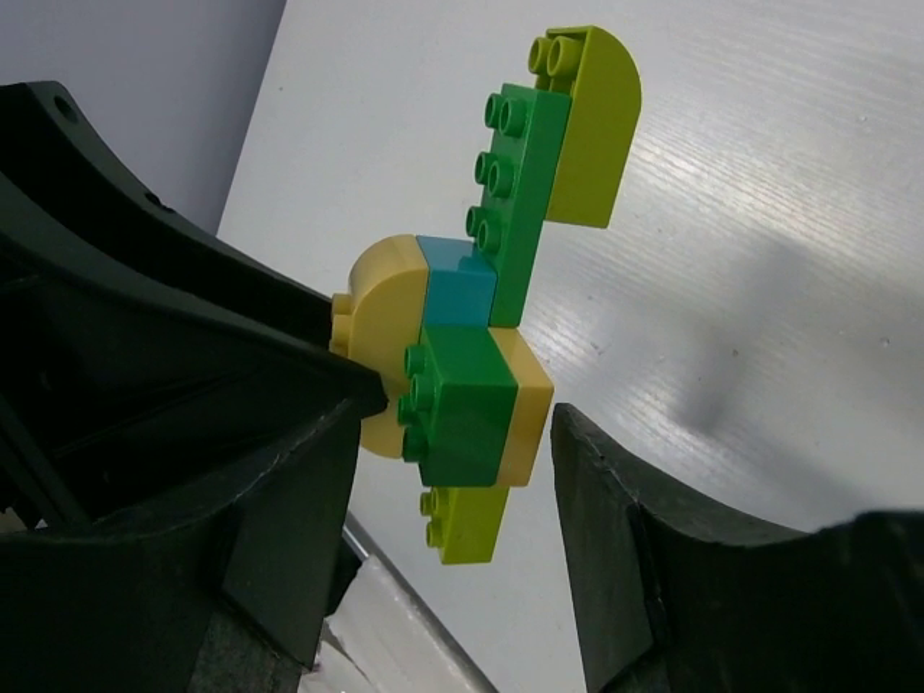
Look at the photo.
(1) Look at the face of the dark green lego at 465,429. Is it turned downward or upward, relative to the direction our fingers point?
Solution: Upward
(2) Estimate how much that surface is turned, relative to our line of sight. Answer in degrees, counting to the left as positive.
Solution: -13
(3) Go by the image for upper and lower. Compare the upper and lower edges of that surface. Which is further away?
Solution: The lower edge
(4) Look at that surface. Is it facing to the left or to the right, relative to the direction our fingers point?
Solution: To the right
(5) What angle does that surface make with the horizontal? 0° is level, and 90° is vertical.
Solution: 55 degrees
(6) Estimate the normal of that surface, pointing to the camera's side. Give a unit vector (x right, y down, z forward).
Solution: x=0.18, y=0.48, z=-0.86
